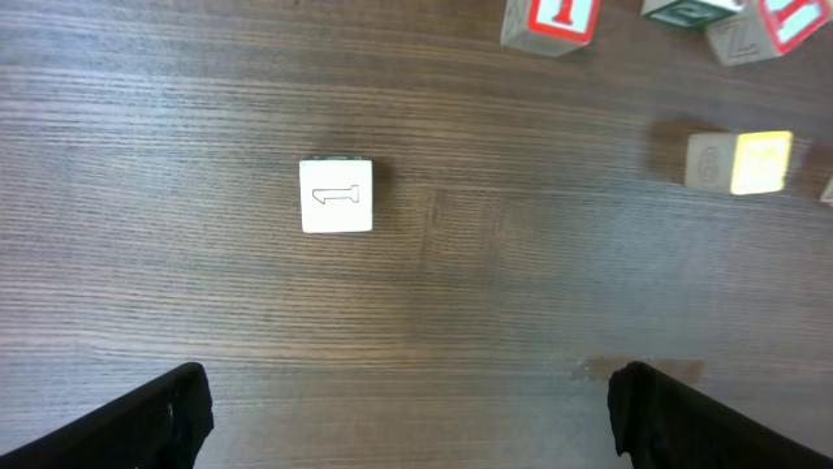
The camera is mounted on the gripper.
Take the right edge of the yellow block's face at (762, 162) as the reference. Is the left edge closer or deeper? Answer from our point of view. closer
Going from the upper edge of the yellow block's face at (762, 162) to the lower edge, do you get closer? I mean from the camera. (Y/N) N
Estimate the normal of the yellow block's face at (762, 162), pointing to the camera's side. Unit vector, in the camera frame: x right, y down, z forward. (0.13, 0.27, -0.95)
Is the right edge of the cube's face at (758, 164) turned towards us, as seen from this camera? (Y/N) N
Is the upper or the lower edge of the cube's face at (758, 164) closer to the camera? upper
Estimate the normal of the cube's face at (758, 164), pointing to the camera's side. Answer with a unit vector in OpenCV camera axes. (0.13, 0.27, -0.95)
